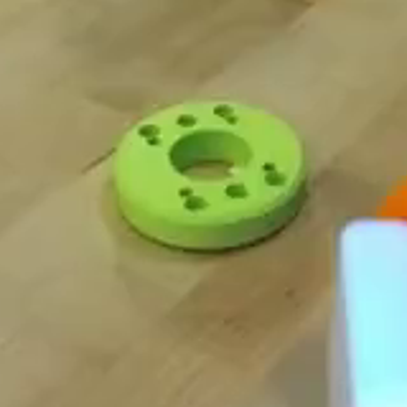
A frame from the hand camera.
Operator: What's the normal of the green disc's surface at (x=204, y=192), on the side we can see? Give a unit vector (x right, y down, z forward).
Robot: [-0.04, -0.74, -0.67]
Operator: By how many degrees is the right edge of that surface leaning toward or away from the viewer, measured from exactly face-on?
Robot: 4 degrees toward
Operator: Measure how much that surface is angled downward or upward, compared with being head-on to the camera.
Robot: 48 degrees up
